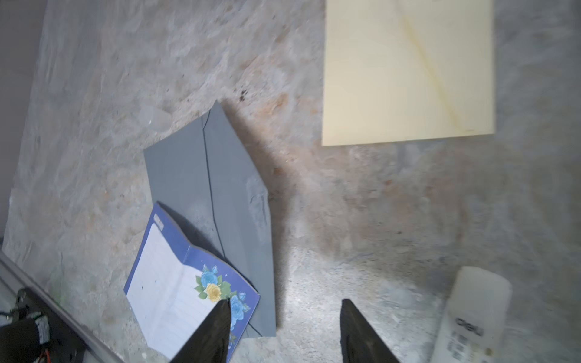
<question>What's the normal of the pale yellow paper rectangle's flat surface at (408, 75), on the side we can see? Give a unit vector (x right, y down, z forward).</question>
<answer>x=-0.33, y=-0.13, z=-0.93</answer>
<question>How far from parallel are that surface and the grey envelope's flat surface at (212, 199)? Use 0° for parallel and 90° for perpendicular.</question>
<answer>2°.</answer>
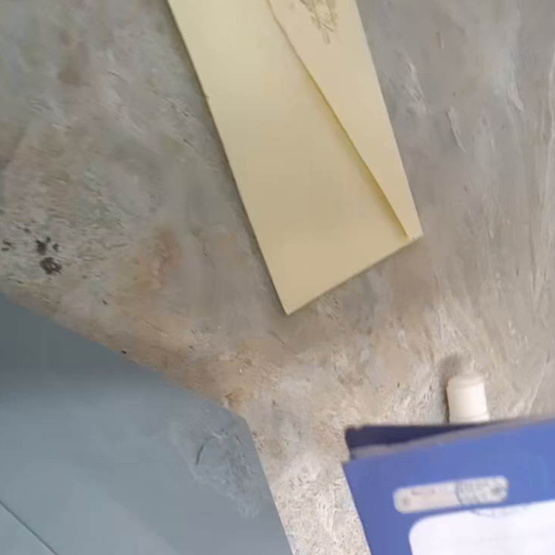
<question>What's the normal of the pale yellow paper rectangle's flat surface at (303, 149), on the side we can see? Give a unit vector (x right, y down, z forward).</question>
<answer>x=0.57, y=-0.19, z=-0.80</answer>
